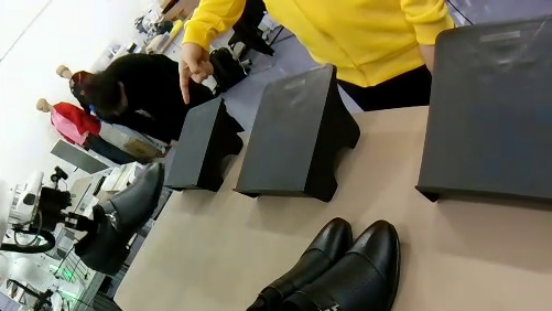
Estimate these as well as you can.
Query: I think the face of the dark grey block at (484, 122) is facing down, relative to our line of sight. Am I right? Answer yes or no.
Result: no
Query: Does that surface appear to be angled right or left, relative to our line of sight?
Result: left
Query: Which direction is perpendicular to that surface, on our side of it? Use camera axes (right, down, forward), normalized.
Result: x=-0.78, y=-0.35, z=-0.52
